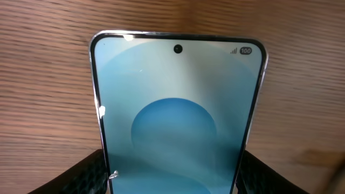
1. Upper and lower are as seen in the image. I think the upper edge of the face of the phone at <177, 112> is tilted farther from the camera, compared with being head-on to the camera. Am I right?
no
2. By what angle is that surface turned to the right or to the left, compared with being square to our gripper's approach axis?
right by 1 degree
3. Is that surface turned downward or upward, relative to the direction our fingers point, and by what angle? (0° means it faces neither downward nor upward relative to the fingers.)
up by 6 degrees
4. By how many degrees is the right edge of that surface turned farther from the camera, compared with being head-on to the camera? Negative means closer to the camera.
2
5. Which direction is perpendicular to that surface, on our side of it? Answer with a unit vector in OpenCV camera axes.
(0.01, 0.35, -0.94)
